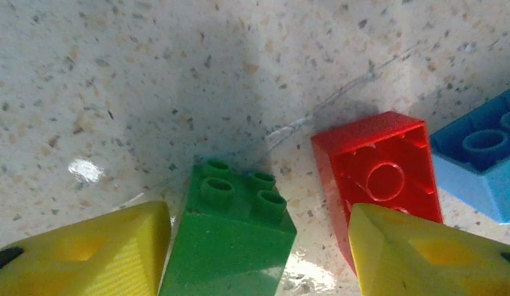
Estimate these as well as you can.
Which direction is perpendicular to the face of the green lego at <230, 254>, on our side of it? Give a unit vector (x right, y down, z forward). x=0.21, y=0.33, z=-0.92
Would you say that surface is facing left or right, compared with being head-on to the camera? Right
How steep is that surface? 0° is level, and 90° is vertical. 5 degrees
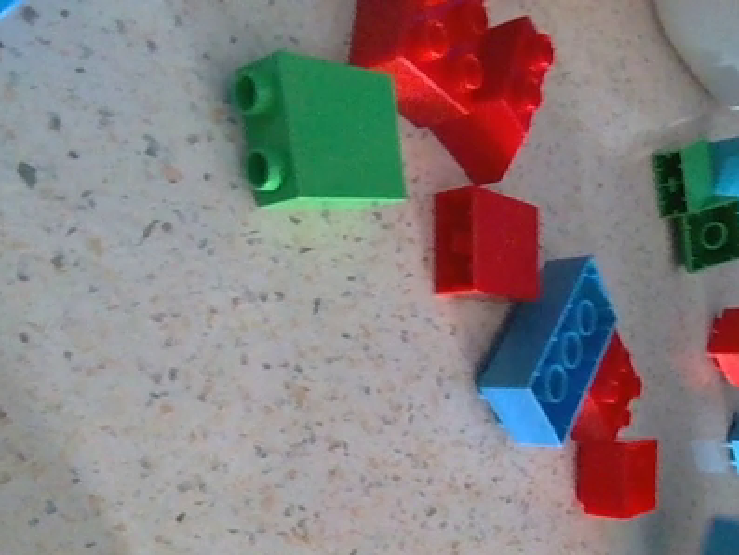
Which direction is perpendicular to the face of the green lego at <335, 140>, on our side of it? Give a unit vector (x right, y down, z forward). x=0.71, y=-0.11, z=-0.70
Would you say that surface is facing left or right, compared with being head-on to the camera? Right
